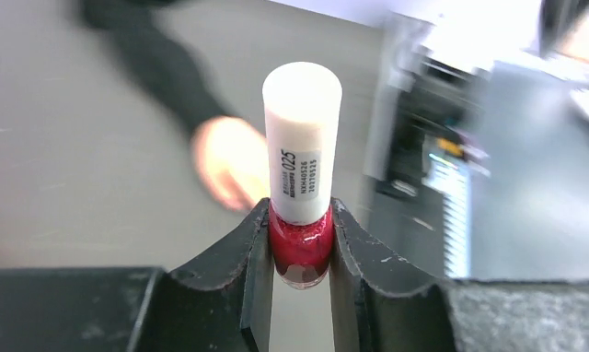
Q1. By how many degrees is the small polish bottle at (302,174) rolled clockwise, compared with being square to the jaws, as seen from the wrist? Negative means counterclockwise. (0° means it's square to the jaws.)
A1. 0

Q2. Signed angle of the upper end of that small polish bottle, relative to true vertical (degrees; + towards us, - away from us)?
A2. -14

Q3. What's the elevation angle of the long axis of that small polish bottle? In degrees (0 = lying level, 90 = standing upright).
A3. 73°

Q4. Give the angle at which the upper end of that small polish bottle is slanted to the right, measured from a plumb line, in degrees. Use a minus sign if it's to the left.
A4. -11

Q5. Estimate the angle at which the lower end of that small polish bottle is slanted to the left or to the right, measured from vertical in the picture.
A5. to the right by 1°

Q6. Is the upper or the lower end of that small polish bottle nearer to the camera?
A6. the upper end

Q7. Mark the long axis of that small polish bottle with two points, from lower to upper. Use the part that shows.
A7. (303,288) and (300,62)

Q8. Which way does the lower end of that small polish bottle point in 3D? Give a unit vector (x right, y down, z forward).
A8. x=0.02, y=0.73, z=0.68

